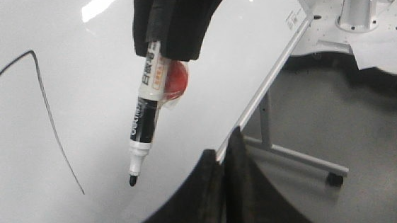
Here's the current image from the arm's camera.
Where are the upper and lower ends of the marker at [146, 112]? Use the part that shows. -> [161, 41] and [131, 185]
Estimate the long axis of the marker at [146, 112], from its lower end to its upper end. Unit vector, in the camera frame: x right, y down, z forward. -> x=0.21, y=-0.96, z=-0.20
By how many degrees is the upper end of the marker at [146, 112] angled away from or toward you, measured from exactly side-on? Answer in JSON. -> {"direction": "toward", "degrees": 14}
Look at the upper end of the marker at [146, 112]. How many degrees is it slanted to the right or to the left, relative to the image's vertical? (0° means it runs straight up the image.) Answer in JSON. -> {"direction": "right", "degrees": 12}
